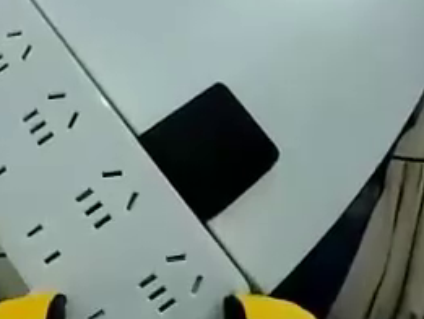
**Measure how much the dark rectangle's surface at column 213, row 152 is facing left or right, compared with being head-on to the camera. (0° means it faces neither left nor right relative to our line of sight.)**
right by 18 degrees

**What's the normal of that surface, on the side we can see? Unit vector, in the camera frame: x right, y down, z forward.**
(0.29, -0.27, -0.92)

